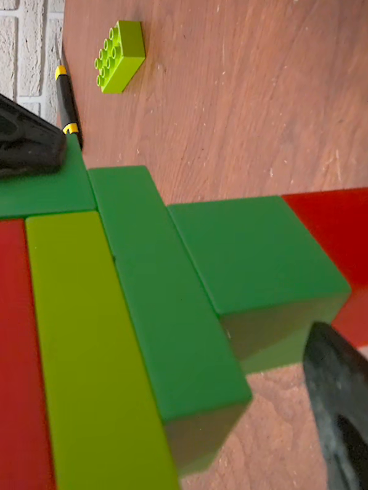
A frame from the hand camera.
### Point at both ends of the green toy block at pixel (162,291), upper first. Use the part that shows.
(112,160) and (226,459)

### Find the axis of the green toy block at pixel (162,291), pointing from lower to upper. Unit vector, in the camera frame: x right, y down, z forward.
[-0.37, -0.72, 0.59]

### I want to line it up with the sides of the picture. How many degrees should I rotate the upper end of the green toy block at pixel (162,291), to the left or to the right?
Turn it 21 degrees right.

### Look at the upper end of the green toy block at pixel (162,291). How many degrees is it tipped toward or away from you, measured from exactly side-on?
36 degrees away.

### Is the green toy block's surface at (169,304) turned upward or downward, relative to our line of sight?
Up.

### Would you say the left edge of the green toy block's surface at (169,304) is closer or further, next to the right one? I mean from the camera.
Closer.

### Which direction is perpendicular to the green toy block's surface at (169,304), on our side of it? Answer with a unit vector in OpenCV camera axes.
[0.24, -0.69, -0.69]

